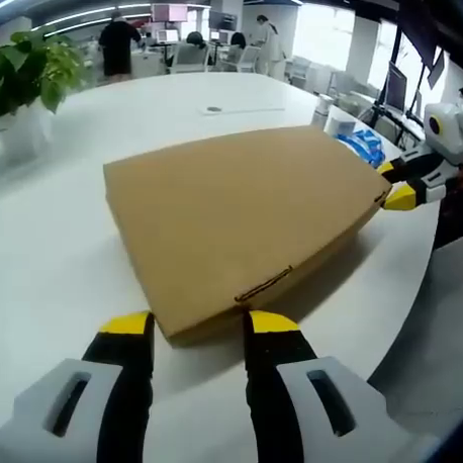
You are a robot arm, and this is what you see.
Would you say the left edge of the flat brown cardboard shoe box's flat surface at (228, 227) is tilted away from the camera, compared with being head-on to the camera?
nope
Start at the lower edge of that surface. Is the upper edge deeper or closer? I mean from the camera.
deeper
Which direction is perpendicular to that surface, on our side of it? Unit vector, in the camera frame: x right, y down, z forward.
(0.16, -0.60, -0.78)
